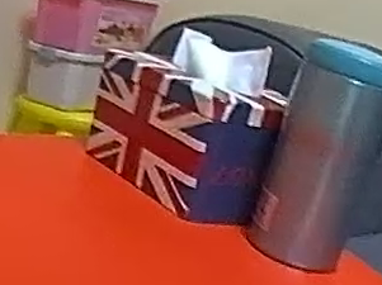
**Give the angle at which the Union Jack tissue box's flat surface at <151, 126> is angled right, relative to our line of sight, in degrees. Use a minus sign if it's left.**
-57

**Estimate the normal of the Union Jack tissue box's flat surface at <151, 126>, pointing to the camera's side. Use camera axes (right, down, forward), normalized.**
[-0.81, -0.07, -0.58]

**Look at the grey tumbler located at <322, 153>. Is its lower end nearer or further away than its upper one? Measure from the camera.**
further away

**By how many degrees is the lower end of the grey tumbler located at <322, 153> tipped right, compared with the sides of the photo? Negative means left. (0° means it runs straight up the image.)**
-17

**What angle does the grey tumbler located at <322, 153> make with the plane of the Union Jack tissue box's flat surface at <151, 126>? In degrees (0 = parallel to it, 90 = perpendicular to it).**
1°

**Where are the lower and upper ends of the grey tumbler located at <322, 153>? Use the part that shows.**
<288, 264> and <355, 44>

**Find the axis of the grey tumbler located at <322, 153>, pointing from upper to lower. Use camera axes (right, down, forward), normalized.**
[-0.22, 0.95, 0.21]

